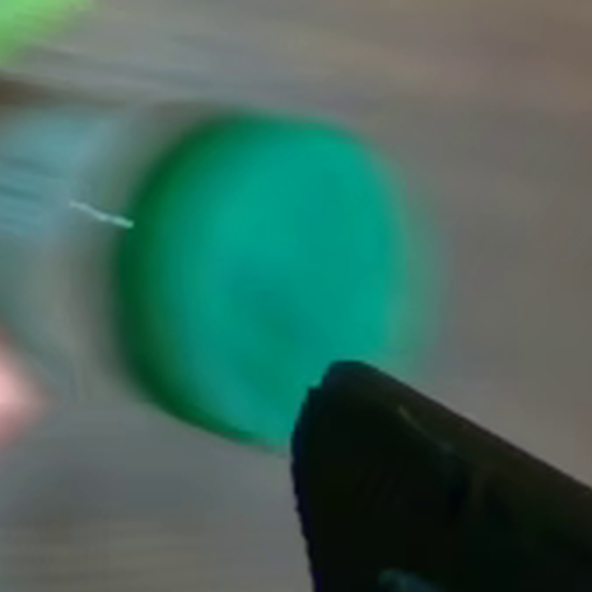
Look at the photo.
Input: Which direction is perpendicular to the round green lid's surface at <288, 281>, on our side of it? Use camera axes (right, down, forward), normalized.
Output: (0.71, 0.15, -0.69)
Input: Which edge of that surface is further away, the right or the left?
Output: The right edge
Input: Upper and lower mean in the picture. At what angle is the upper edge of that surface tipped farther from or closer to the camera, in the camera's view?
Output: 12° closer to the camera
